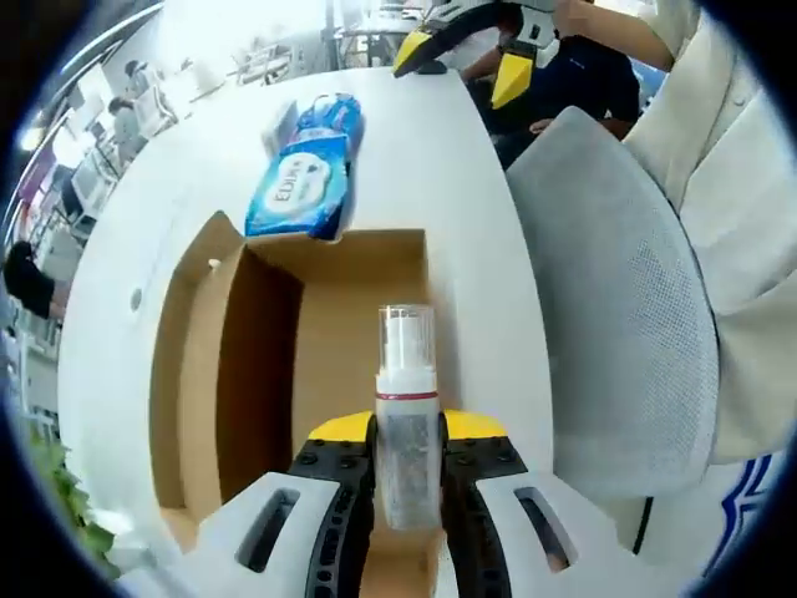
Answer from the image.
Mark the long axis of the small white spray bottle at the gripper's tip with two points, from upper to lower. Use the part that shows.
404,305 and 411,530
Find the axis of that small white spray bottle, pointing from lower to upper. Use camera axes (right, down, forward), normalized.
x=-0.02, y=-0.95, z=0.32
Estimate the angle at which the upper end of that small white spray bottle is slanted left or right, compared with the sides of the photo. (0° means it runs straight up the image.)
left by 2 degrees
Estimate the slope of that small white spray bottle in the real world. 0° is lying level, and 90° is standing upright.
3 degrees
